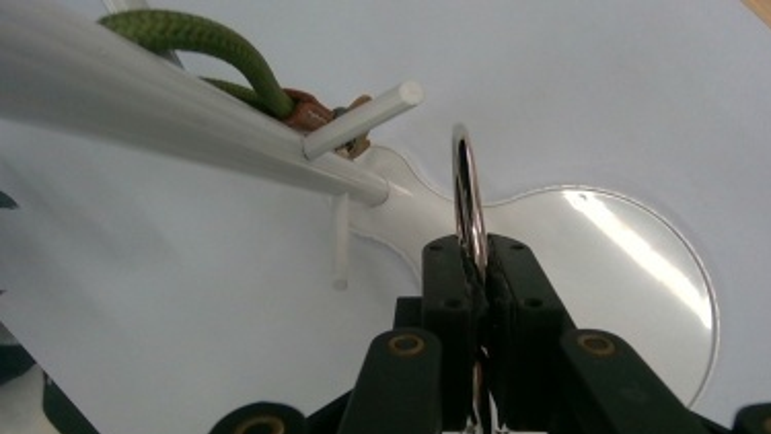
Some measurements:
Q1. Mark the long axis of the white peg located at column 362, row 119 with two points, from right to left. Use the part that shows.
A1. column 421, row 87 and column 302, row 151

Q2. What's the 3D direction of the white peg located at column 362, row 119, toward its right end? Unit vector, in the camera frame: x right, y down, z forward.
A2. x=0.68, y=-0.21, z=-0.70

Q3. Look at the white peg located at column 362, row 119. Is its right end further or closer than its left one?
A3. closer

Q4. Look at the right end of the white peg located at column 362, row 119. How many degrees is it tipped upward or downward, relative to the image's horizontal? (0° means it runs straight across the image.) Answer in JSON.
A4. {"direction": "up", "degrees": 28}

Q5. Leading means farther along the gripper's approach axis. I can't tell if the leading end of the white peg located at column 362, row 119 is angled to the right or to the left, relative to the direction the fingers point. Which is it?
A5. left

